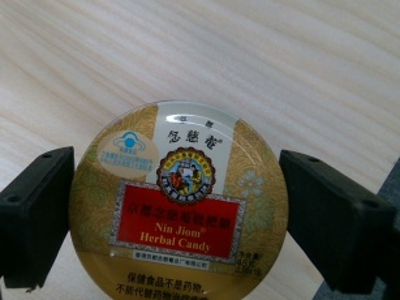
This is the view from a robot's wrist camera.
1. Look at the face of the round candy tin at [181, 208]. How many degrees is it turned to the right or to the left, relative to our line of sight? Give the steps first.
Normal (right, down, forward): (0.16, 0.05, -0.99)
Result: 5 deg right
